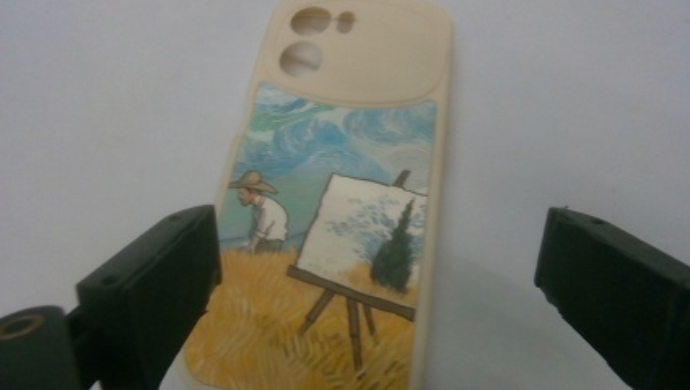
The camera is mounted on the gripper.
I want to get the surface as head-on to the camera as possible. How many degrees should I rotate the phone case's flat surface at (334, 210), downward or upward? turn it 17 degrees down
